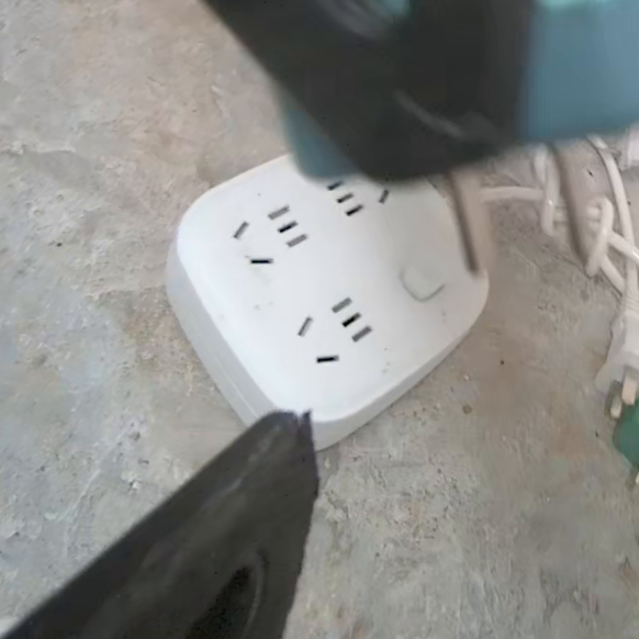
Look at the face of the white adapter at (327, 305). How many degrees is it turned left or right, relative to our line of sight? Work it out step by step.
Normal (right, down, forward): [0.20, -0.42, -0.88]
Result: 14 deg right
